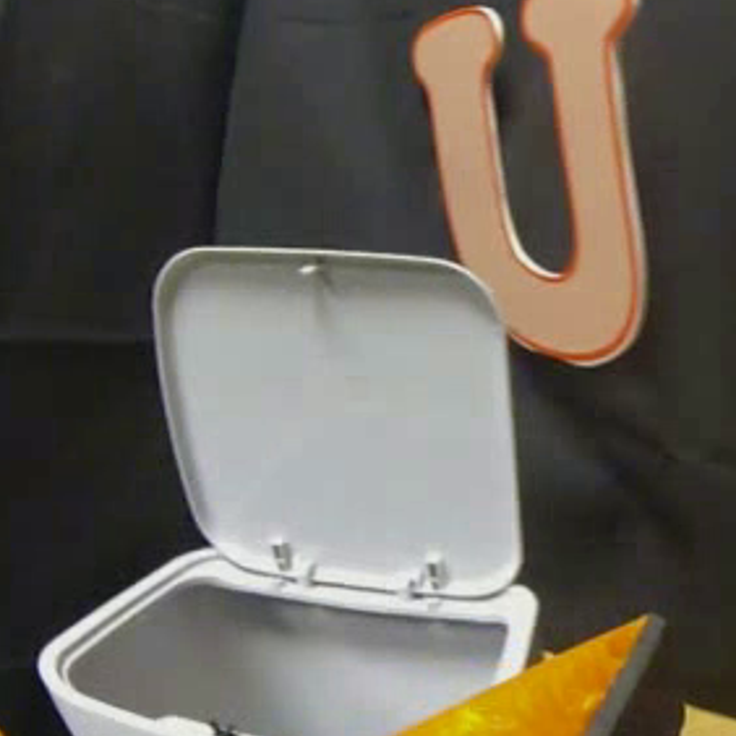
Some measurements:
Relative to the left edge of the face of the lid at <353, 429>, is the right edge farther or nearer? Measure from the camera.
Nearer
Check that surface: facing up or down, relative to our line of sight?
Down
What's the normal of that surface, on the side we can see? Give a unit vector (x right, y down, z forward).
[-0.42, 0.21, -0.88]
